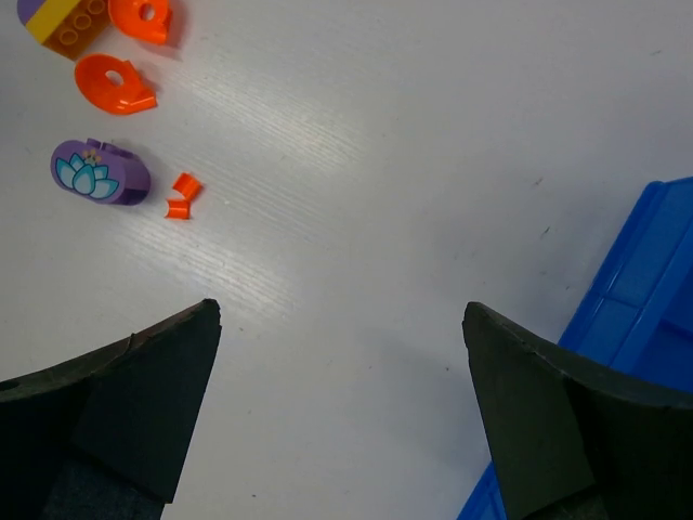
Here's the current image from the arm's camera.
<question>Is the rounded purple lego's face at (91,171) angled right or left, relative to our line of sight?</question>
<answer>left</answer>
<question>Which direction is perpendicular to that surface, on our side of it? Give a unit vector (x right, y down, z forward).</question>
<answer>(-0.13, 0.07, -0.99)</answer>
